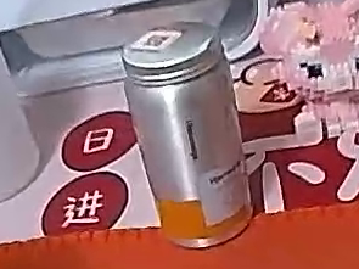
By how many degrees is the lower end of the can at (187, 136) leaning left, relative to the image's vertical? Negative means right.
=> -13
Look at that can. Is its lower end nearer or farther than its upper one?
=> farther
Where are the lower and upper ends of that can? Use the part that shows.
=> (214, 245) and (162, 26)
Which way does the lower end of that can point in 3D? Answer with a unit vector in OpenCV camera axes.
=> x=0.22, y=0.86, z=0.47
